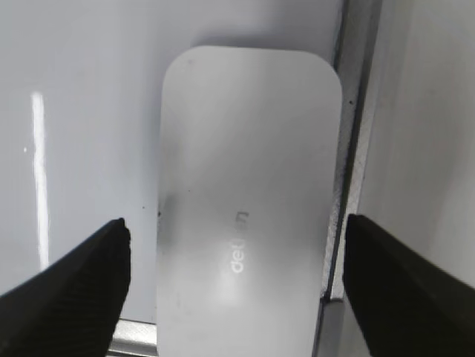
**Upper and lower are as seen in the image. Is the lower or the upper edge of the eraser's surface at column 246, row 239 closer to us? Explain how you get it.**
Normal (right, down, forward): (-0.02, 0.20, -0.98)
Result: Upper.

